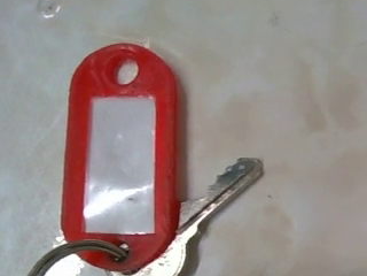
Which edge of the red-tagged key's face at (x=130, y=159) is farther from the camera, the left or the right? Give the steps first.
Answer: Normal (right, down, forward): [-0.12, -0.26, -0.96]
Result: left
